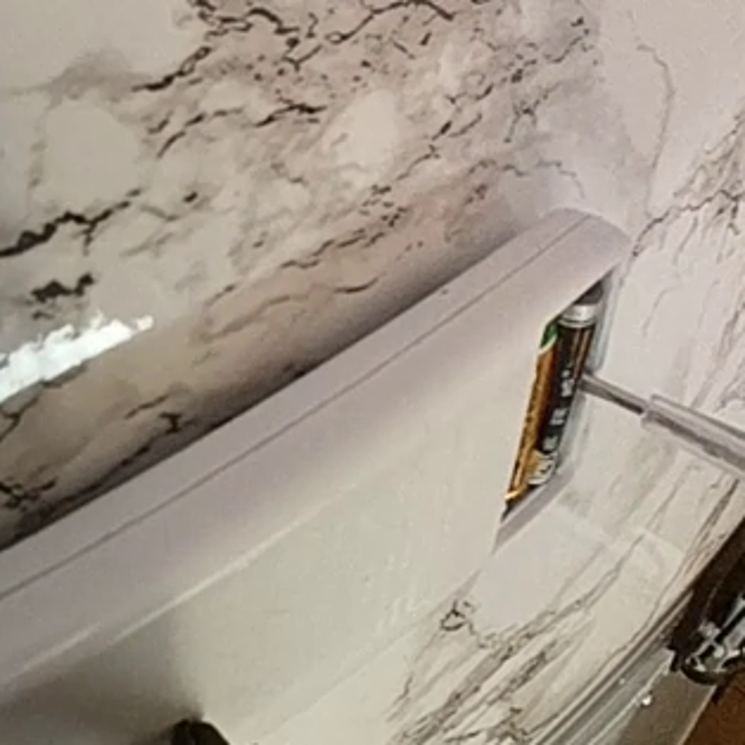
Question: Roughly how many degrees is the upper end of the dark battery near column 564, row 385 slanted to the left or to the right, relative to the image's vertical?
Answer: 14° right

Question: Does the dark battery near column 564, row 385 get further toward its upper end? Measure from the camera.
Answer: no

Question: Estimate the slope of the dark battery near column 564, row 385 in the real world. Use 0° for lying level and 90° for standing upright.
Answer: 5°

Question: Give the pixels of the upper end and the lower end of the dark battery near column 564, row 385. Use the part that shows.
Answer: column 587, row 279 and column 536, row 489

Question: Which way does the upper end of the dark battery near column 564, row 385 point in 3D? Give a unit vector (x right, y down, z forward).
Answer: (0.07, -0.81, -0.58)

